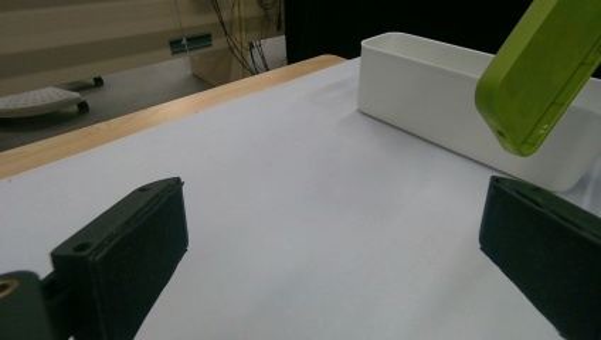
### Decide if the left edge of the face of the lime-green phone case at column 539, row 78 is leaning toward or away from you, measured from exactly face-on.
toward

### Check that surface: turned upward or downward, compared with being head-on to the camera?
down

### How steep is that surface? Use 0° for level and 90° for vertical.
73 degrees

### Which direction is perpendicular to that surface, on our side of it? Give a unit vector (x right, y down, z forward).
x=0.40, y=0.33, z=-0.86

